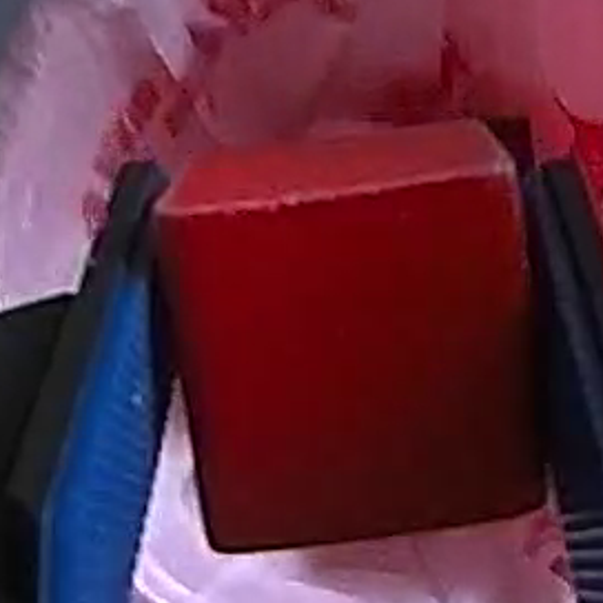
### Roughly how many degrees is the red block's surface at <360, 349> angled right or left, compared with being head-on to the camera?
right by 4 deg

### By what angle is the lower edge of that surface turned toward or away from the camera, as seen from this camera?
away by 19 deg

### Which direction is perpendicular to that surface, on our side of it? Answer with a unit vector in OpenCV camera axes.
[0.03, 0.28, -0.96]

